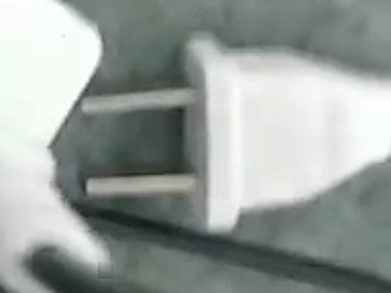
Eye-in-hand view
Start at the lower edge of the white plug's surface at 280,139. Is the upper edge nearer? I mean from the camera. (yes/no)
Yes

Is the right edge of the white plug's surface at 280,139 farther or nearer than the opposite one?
Farther

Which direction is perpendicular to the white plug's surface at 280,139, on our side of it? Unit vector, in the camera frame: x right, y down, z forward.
[0.37, 0.56, -0.75]

